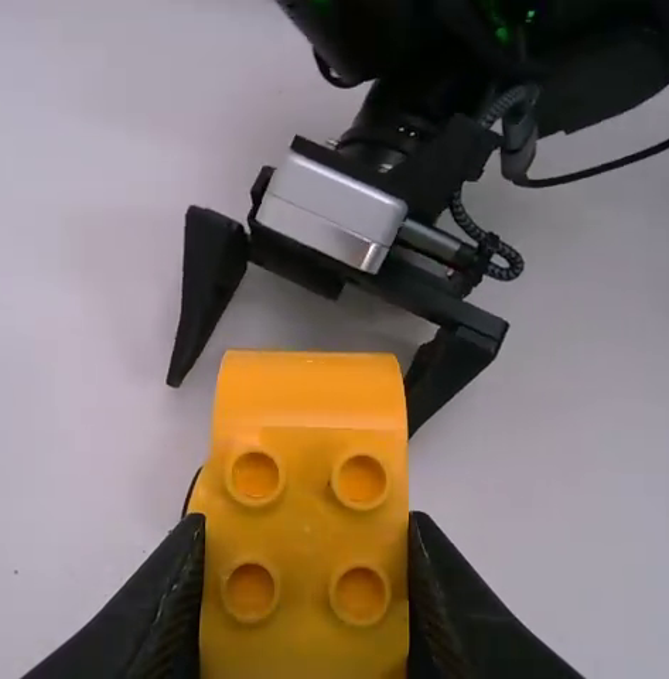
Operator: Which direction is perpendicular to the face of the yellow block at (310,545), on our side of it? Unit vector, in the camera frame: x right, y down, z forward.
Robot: x=0.01, y=-0.22, z=-0.98
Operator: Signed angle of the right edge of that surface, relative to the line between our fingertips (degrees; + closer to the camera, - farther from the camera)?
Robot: 3
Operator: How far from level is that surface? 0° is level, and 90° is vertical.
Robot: 15°
